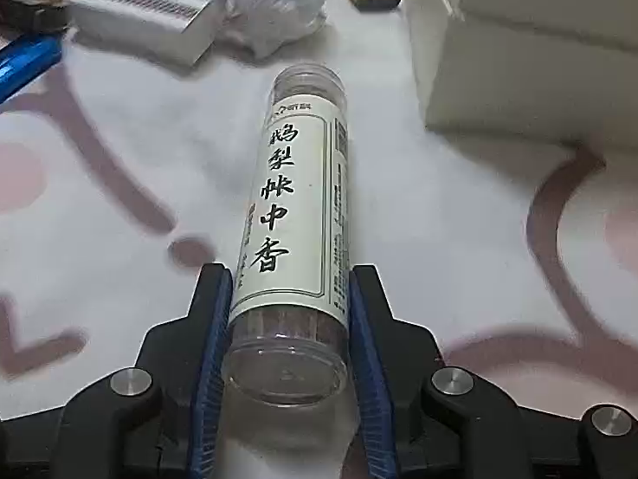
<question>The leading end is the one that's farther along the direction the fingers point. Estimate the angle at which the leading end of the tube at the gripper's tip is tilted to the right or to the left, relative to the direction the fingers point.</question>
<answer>right by 5 deg</answer>
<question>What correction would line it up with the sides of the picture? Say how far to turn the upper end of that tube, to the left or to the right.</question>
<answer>turn it left by 6 deg</answer>
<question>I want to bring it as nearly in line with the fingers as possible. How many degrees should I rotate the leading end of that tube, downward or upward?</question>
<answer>turn it down by 22 deg</answer>
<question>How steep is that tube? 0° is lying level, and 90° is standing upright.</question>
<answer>7 deg</answer>
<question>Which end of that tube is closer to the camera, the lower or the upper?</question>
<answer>lower</answer>
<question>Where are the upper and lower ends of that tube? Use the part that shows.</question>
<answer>(313,63) and (277,405)</answer>
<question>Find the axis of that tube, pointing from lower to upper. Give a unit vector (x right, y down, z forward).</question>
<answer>(0.04, -0.73, 0.68)</answer>
